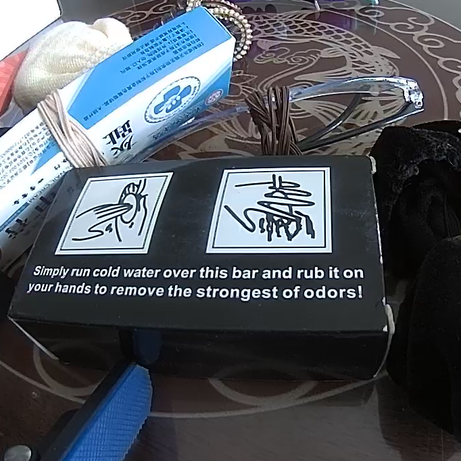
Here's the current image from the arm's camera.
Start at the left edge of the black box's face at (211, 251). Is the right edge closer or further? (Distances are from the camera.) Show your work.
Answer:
Normal (right, down, forward): (-0.19, -0.61, -0.77)
Result: closer
